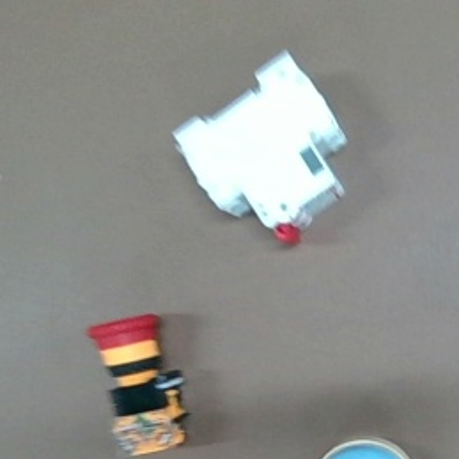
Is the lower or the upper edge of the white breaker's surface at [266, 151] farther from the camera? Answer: upper
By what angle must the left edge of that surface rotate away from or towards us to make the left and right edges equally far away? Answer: turn it 14° towards us
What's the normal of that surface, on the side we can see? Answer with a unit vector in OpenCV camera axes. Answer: x=-0.29, y=-0.10, z=-0.95
